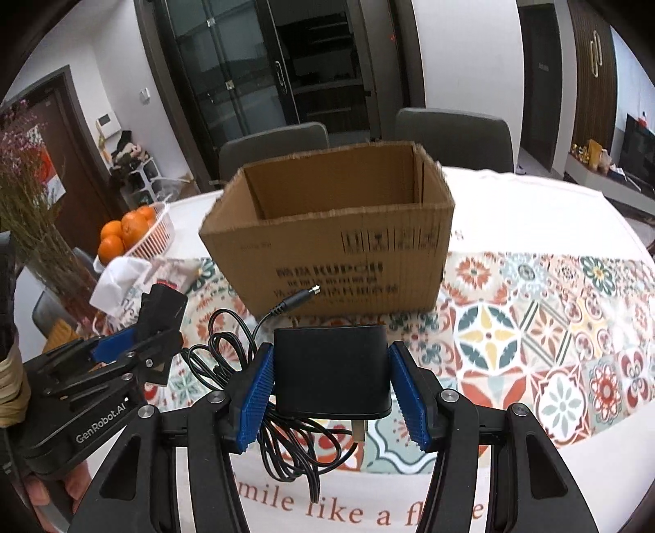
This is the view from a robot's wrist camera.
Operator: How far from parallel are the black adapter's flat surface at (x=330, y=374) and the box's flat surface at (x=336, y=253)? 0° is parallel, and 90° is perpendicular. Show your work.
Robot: Normal (right, down, forward): x=-0.16, y=-0.37, z=-0.91
Other normal: x=-0.08, y=0.74, z=-0.66
Result: 70°
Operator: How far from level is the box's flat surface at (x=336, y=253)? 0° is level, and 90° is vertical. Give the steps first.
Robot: Normal (right, down, forward): x=-0.08, y=0.74, z=-0.66
Up: x=-0.19, y=-0.69, z=-0.70
Result: 88°
